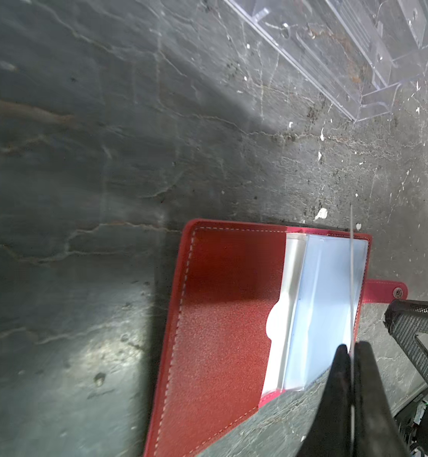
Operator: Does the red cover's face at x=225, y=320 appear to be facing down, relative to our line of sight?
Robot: yes
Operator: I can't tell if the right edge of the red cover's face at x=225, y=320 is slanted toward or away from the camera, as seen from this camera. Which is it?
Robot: away from the camera
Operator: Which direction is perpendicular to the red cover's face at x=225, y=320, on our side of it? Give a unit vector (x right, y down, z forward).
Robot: [0.43, 0.20, -0.88]
